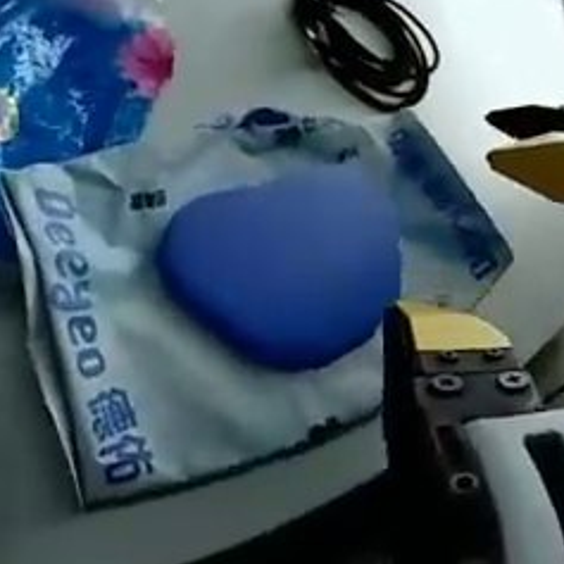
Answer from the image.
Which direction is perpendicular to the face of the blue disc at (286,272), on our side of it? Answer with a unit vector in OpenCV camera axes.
x=0.49, y=-0.37, z=-0.79
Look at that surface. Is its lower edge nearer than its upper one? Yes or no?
yes
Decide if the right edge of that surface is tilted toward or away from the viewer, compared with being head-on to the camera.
away from the viewer
